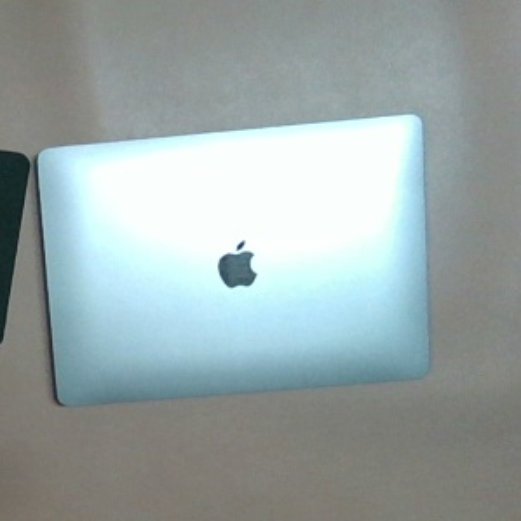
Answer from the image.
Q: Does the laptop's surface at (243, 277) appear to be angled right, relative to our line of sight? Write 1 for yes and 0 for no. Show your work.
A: Normal (right, down, forward): x=0.31, y=0.02, z=-0.95
Result: 1
